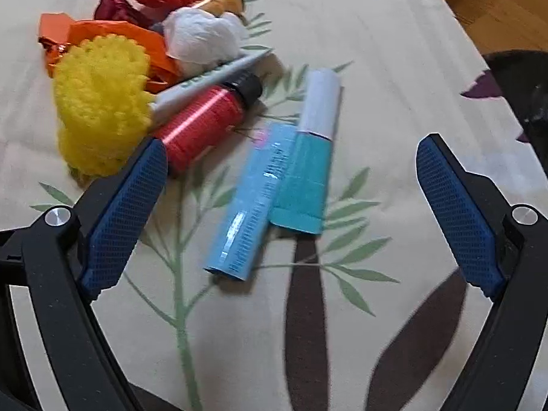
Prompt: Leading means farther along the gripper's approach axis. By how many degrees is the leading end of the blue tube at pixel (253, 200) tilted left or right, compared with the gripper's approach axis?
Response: Right by 15 degrees.

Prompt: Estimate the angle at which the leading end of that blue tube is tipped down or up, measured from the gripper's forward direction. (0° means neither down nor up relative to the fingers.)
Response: Up by 20 degrees.

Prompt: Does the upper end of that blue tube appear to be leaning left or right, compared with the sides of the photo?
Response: Right.

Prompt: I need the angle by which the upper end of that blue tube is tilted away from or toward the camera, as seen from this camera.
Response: Away from the camera by 30 degrees.

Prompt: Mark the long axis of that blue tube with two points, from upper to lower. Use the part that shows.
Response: (282, 121) and (224, 278)

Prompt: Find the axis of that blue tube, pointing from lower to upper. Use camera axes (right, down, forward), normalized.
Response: (0.27, -0.84, 0.47)

